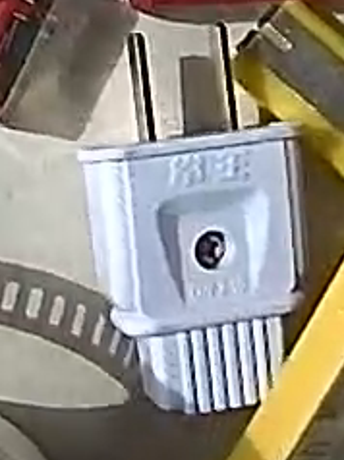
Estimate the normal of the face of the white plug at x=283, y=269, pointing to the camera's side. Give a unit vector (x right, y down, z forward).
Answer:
x=0.24, y=0.15, z=-0.96
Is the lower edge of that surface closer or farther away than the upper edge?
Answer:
farther away
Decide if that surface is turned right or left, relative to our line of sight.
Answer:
right
